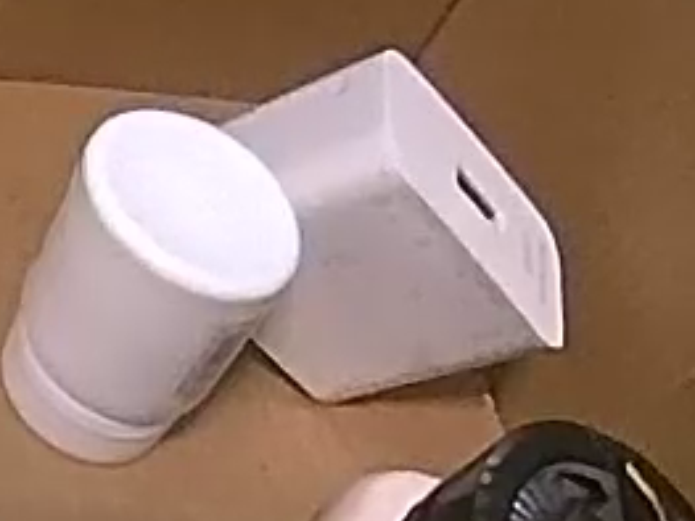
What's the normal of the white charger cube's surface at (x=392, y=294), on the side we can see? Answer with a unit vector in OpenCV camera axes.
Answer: x=-0.10, y=0.77, z=-0.63
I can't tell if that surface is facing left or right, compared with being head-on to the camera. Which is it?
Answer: left
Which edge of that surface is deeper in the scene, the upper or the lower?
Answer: lower
